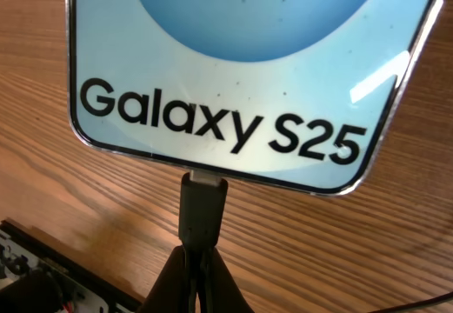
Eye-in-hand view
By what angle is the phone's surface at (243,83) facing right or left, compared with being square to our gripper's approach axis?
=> left by 9°
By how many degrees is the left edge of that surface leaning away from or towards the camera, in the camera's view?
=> away by 1°
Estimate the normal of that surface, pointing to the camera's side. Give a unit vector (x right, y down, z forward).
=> x=-0.07, y=0.32, z=-0.94
